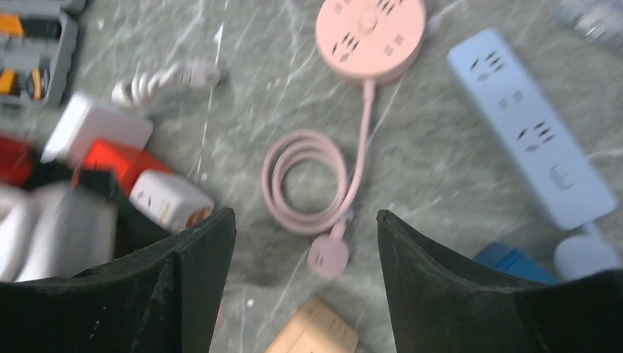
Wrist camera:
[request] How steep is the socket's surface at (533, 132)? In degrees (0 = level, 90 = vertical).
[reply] 1 degree
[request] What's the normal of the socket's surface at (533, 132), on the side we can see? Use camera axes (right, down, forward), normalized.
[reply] [-0.27, -0.09, -0.96]
